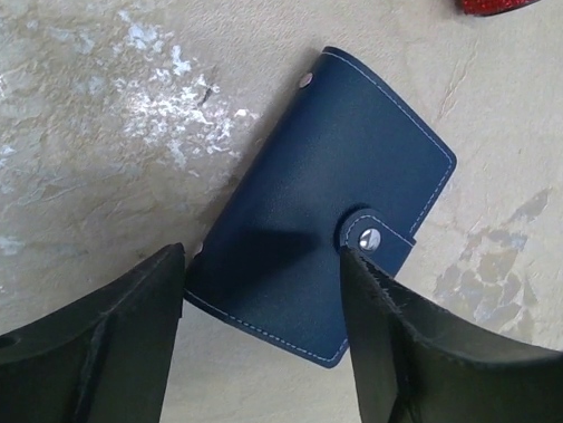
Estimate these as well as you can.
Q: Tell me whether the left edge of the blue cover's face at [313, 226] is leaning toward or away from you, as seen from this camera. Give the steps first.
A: Normal (right, down, forward): (0.38, 0.27, -0.88)
Result: toward
